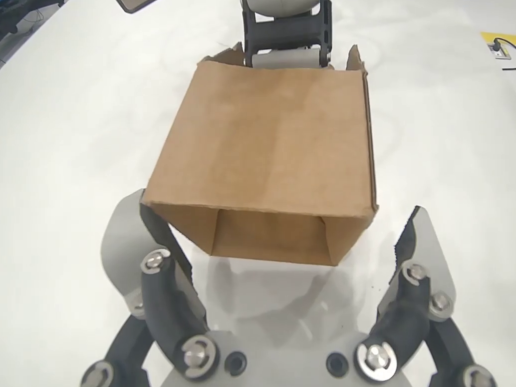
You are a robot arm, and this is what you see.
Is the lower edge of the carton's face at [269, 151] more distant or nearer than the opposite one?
Nearer.
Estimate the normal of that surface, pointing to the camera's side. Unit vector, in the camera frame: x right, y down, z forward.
[-0.13, -0.45, -0.88]
